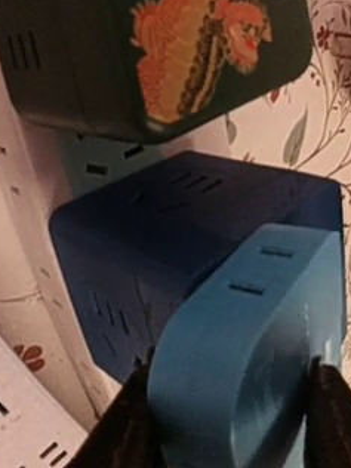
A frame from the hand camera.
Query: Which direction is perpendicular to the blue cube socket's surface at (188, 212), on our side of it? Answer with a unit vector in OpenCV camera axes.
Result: x=-0.18, y=-0.85, z=-0.50
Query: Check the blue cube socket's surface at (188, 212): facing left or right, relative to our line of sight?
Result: Left.
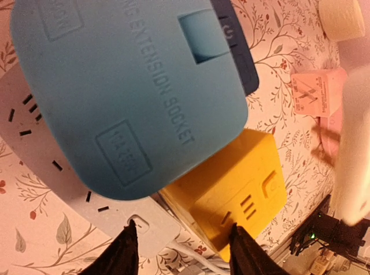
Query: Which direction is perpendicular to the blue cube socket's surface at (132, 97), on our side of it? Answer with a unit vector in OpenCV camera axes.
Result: x=0.46, y=0.15, z=-0.87
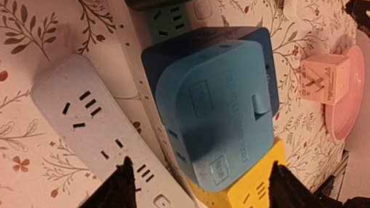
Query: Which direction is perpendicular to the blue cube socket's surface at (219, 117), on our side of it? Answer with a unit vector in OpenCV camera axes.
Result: x=0.53, y=0.24, z=-0.81
